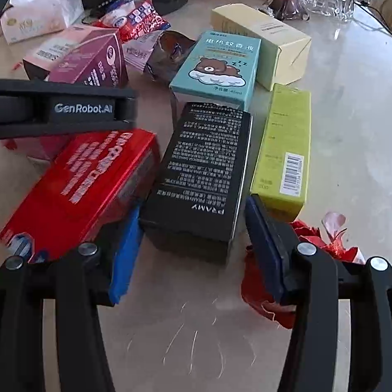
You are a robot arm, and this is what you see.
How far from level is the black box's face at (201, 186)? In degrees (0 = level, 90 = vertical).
2 deg.
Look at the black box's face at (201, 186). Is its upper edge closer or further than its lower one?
Further.
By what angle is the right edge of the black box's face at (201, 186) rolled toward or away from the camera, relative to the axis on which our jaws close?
Toward the camera by 2 deg.
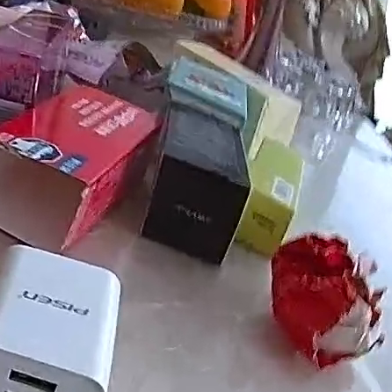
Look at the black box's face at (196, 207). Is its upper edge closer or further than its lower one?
Closer.
